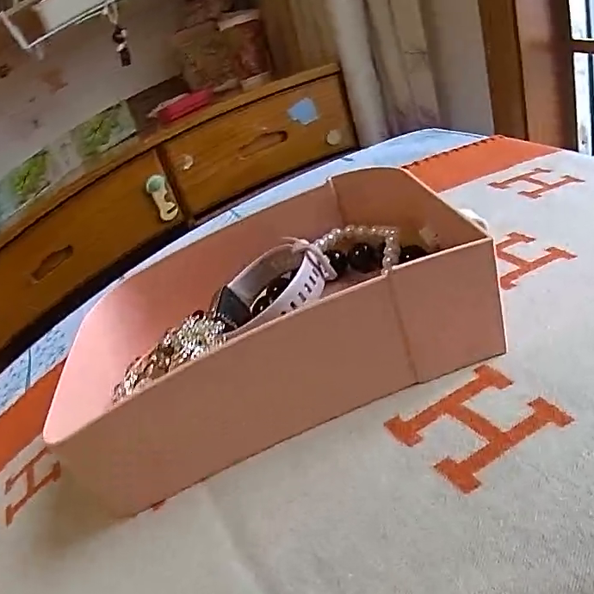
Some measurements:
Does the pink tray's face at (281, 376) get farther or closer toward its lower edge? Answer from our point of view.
farther
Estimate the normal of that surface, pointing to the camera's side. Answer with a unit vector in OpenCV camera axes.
(0.13, 0.43, -0.90)
